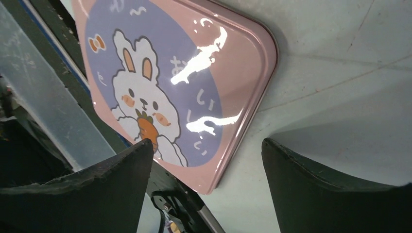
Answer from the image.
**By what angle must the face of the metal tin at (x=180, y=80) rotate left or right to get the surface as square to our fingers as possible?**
Turn it 34 deg right

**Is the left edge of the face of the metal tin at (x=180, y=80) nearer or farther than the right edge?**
Farther

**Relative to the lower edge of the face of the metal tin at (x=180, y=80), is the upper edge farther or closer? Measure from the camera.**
Closer

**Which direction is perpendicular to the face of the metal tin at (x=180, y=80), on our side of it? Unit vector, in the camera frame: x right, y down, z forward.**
x=-0.56, y=0.50, z=-0.66

